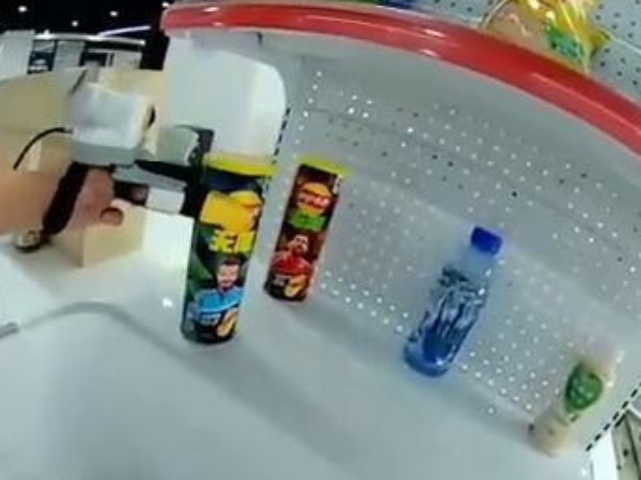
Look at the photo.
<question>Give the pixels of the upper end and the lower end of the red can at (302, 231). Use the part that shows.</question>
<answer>(322, 163) and (283, 300)</answer>
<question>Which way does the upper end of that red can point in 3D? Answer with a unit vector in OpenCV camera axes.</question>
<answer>x=0.28, y=-0.92, z=-0.29</answer>
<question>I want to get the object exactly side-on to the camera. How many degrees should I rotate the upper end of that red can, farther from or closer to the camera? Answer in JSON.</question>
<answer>{"turn": "farther", "degrees": 17}</answer>
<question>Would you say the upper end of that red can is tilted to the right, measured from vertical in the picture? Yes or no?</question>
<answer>yes</answer>
